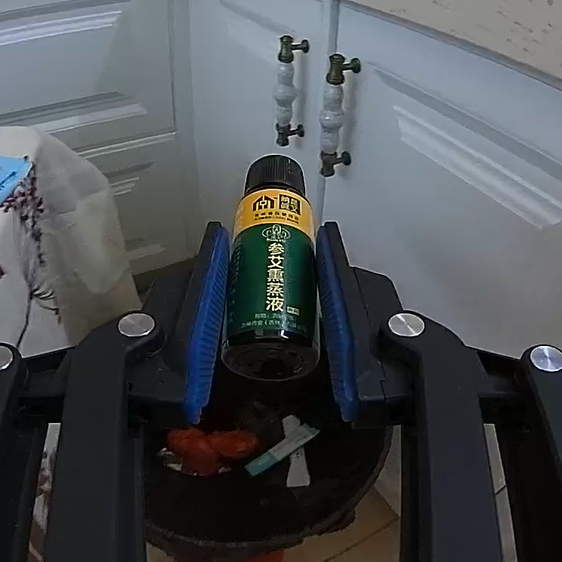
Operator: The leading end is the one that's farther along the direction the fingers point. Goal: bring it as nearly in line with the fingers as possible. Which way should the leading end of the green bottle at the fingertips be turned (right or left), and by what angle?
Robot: turn it left by 3 degrees
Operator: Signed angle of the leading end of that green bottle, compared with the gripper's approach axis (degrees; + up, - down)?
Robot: 24
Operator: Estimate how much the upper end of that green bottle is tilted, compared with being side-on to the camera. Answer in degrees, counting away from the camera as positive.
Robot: 35
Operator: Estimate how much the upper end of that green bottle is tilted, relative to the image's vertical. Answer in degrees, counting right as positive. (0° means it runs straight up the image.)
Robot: 3
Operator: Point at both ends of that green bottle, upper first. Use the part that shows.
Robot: column 278, row 155 and column 267, row 379
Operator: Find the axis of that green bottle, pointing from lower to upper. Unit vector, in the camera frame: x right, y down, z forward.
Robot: x=0.03, y=-0.85, z=0.52
